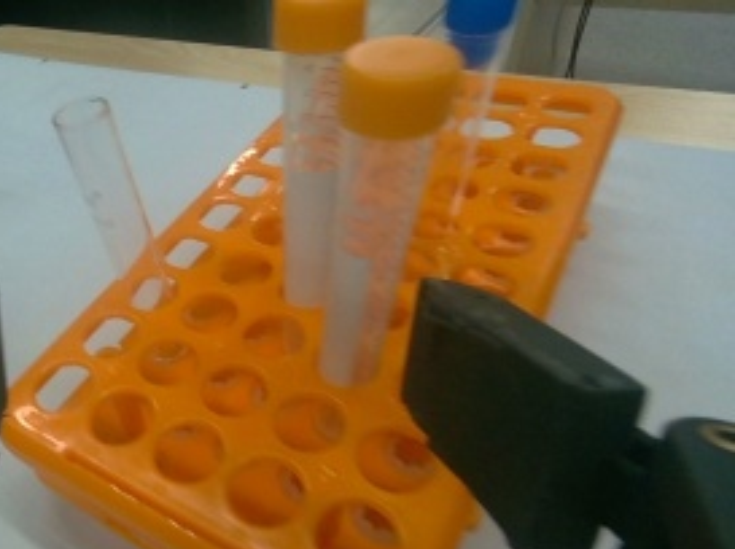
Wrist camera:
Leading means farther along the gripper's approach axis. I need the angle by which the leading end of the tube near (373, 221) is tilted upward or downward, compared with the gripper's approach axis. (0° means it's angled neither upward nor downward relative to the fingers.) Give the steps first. Ends: lower (344, 386); upper (405, 36)
Axis, upper to lower (right, down, forward): [-0.12, 0.73, 0.67]
Fingers: [-0.32, -0.23, 0.92]
Result: down by 61 degrees
